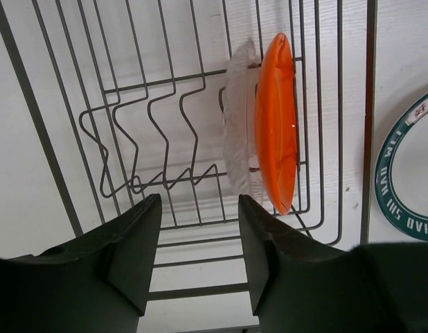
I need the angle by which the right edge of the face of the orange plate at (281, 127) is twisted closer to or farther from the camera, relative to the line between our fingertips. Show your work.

Normal (right, down, forward): (0.91, 0.03, -0.42)
Line between the fingertips: (1.00, -0.01, 0.02)
Result: 64 deg farther.

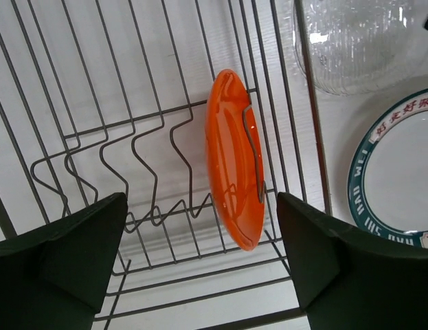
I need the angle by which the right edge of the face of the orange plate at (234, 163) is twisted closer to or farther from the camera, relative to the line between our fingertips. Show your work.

Normal (right, down, forward): (0.90, -0.11, -0.41)
Line between the fingertips: (1.00, -0.01, 0.01)
Result: 64 deg farther.

